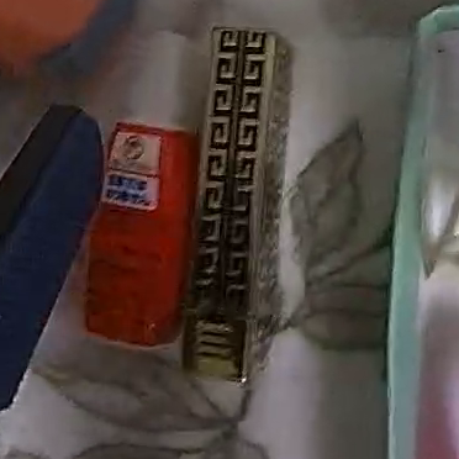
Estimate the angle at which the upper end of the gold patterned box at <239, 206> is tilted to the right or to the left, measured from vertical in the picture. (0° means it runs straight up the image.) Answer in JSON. {"direction": "right", "degrees": 4}
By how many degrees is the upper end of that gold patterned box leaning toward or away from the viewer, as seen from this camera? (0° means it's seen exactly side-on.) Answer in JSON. {"direction": "toward", "degrees": 3}
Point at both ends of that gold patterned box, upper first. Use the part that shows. <254, 28> and <227, 383>
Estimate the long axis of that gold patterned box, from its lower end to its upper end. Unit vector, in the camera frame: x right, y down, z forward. [0.08, -0.99, -0.08]
